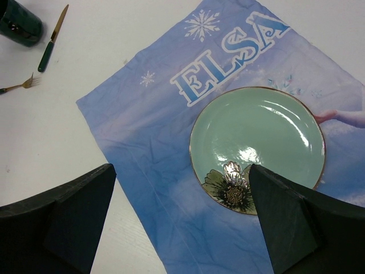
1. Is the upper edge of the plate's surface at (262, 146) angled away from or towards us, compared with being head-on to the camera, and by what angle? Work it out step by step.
Normal (right, down, forward): (-0.26, -0.25, -0.93)
Result: Away from us by 12°
